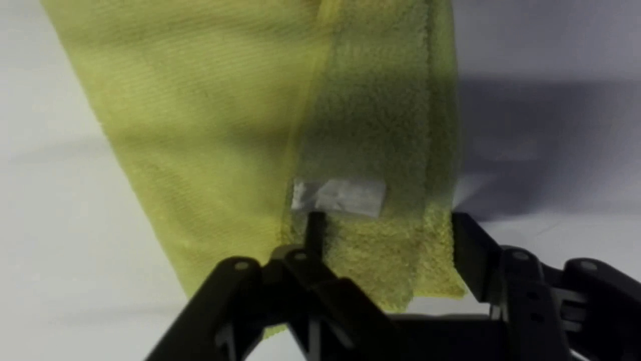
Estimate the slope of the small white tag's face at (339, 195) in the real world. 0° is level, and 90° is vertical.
6 degrees
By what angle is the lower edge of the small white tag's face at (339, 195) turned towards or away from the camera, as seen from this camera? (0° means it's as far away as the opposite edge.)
19 degrees away
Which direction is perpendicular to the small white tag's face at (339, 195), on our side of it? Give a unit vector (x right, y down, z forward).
x=-0.03, y=0.28, z=-0.96
